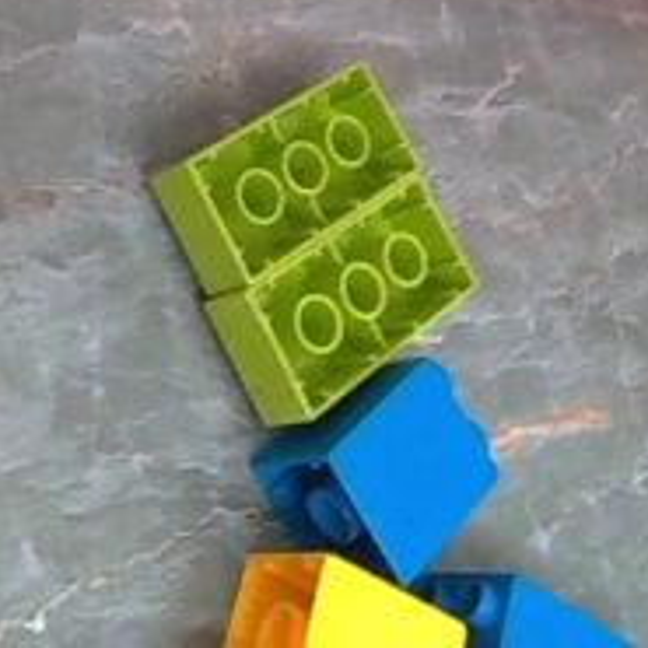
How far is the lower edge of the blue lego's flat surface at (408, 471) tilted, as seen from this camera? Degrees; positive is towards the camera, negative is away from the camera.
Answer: 6
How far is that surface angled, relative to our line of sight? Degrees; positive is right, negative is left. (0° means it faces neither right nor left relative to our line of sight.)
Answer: 39
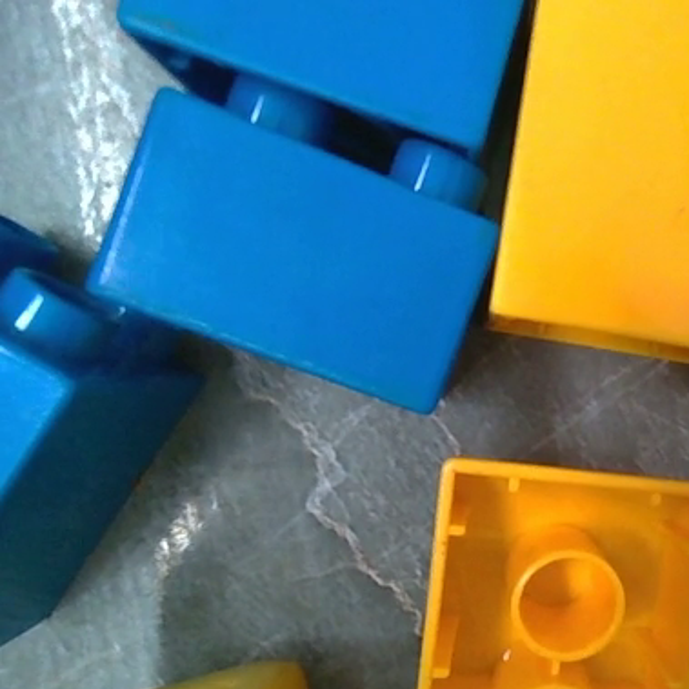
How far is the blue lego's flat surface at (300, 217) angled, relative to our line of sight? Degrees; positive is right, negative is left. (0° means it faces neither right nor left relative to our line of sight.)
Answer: -12
